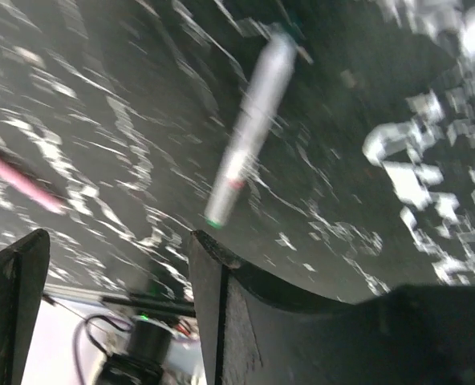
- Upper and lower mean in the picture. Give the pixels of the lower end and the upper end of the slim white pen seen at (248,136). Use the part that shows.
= (211,225) and (289,34)
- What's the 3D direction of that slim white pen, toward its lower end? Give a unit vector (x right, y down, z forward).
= x=-0.24, y=0.55, z=0.80
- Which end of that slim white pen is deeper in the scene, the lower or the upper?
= lower
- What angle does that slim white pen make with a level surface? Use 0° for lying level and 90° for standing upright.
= 1 degree
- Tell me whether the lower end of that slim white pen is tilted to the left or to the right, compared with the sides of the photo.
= left
